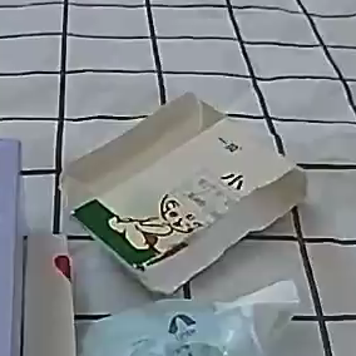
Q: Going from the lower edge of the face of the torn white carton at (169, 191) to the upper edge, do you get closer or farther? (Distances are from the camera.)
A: Farther
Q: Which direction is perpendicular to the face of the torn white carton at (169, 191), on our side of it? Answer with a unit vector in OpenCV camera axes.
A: x=0.04, y=-0.74, z=-0.67
